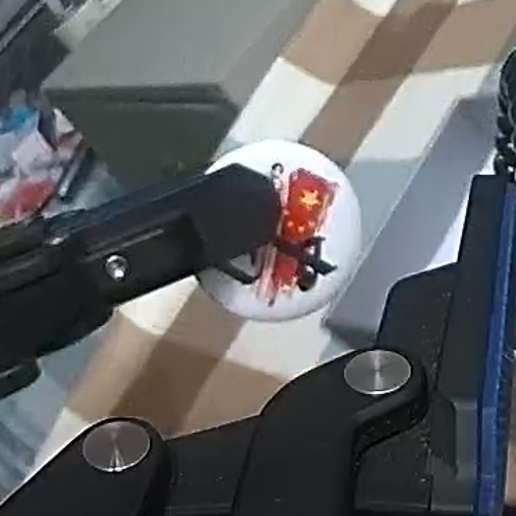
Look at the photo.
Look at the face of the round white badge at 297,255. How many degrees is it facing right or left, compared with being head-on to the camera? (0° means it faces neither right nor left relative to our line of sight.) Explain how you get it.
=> Normal (right, down, forward): (0.06, 0.23, -0.97)
Result: Right by 6 degrees.
